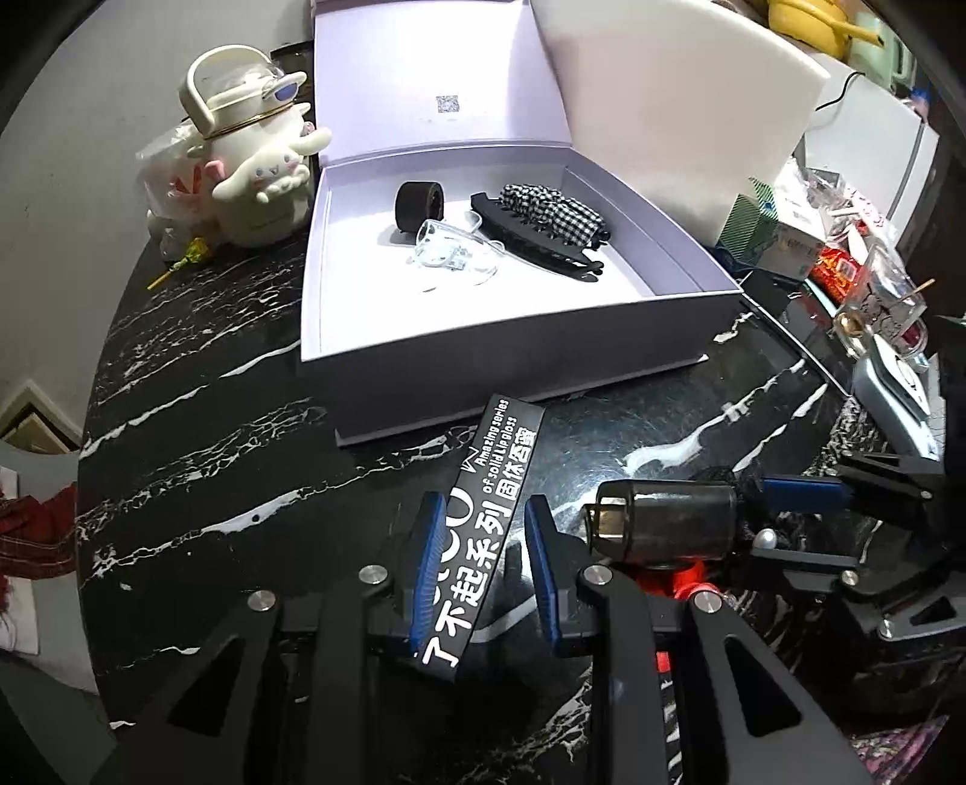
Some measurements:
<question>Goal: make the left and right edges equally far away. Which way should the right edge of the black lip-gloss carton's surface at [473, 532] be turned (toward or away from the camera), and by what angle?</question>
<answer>turn it 3° toward the camera</answer>
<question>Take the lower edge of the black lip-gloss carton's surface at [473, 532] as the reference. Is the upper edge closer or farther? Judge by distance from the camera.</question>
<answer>farther</answer>
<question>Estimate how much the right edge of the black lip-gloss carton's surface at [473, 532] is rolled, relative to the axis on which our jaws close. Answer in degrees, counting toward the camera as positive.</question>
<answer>-3</answer>
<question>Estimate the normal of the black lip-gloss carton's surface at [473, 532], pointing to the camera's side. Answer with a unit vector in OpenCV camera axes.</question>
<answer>[0.07, -0.58, -0.81]</answer>
